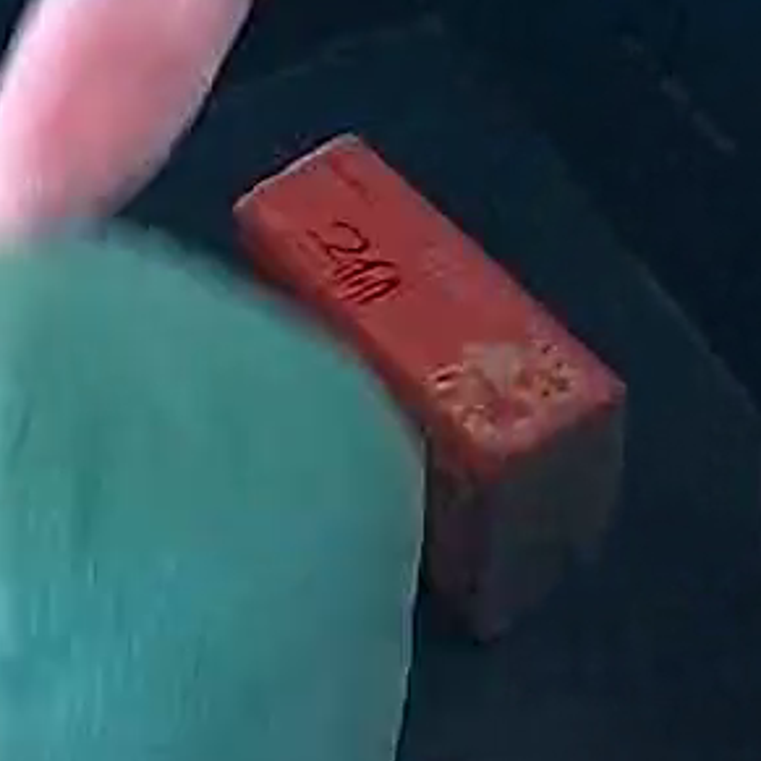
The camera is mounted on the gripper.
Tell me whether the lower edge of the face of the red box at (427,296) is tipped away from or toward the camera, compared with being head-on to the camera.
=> toward
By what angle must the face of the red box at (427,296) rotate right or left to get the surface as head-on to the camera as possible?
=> 0 degrees
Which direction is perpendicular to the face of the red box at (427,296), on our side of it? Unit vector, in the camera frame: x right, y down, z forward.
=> (-0.01, -0.59, -0.80)
